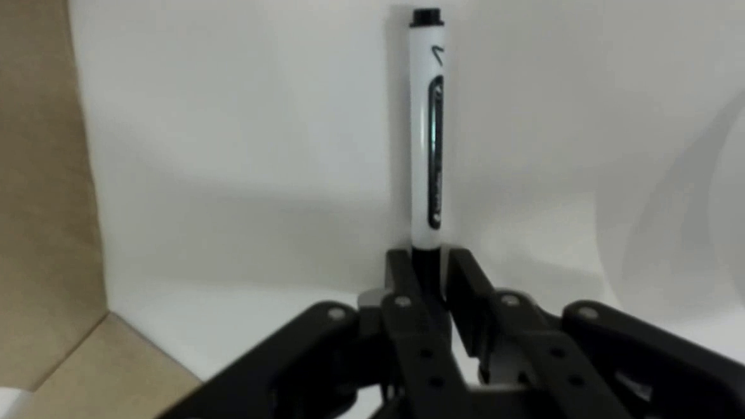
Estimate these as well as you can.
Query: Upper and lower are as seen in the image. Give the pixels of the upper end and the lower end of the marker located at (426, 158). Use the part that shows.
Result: (427, 8) and (425, 295)
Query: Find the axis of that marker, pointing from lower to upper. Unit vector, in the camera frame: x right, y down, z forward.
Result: [-0.03, -0.95, -0.30]
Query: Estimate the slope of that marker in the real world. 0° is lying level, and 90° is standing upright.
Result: 0°.
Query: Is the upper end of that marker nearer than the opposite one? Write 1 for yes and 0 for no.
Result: 1
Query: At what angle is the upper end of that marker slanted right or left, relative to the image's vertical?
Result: 0°.
